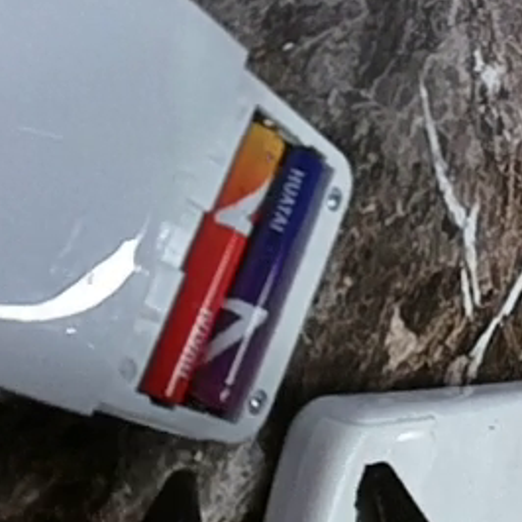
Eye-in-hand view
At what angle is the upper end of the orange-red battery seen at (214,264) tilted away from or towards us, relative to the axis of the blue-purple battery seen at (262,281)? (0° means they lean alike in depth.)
0 degrees
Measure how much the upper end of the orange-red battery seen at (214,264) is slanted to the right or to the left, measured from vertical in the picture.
22 degrees to the right
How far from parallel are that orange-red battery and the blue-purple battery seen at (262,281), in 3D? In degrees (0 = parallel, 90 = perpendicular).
1 degree
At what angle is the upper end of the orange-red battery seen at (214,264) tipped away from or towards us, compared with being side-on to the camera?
7 degrees away from us
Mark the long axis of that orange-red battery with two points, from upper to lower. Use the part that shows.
(270,127) and (157,400)
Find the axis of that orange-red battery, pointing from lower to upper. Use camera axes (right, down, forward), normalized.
(0.37, -0.92, 0.15)
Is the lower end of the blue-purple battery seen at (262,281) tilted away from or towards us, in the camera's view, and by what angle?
7 degrees towards us
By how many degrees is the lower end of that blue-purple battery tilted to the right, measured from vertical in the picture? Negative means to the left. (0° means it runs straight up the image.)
-20
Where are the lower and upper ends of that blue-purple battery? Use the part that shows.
(212,412) and (310,150)
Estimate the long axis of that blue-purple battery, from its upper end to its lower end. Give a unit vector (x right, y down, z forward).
(-0.35, 0.93, -0.14)
